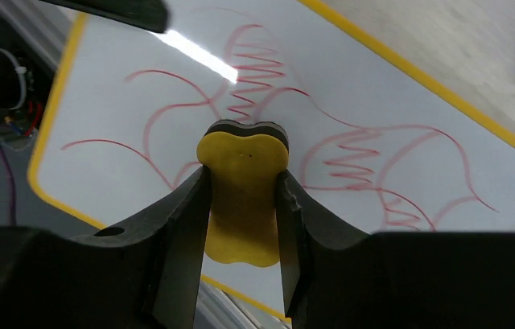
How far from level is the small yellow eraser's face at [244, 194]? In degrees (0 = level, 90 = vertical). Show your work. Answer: Normal (right, down, forward): (-0.06, 0.49, -0.87)
Up: (-0.38, 0.30, -0.88)
Result: 22°
